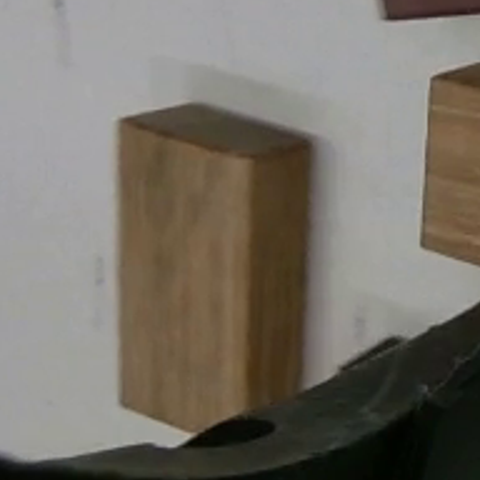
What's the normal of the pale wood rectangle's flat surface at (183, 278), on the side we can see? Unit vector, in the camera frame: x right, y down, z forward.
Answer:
[-0.69, 0.30, -0.66]
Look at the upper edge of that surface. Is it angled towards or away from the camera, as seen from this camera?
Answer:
Towards the camera
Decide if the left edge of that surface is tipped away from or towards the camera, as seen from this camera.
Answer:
Away from the camera
